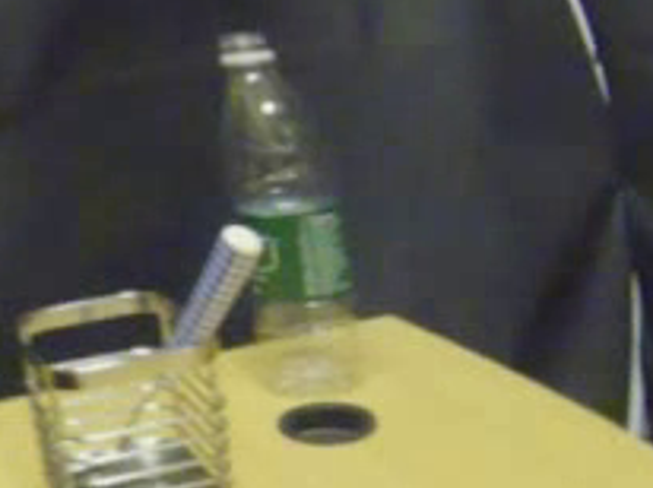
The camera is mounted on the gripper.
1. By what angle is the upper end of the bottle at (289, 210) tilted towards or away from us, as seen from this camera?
towards us by 1 degree
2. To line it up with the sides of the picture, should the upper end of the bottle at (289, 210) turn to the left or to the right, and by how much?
turn it to the right by 13 degrees
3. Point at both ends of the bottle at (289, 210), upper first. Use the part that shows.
(237, 32) and (319, 393)
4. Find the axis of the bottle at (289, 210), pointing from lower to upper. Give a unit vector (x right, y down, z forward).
(-0.13, -0.99, -0.05)
